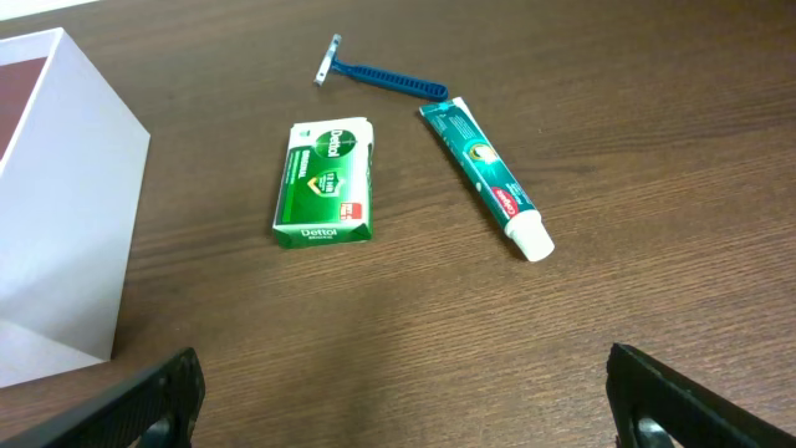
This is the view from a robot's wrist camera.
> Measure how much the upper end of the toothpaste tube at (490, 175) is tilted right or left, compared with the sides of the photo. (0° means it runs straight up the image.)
35 degrees left
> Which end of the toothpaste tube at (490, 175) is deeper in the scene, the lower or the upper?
the upper end
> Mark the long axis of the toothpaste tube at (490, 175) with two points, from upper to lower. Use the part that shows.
(435, 96) and (545, 256)
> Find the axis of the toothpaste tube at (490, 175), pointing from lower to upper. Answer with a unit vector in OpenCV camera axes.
[-0.32, -0.73, 0.60]
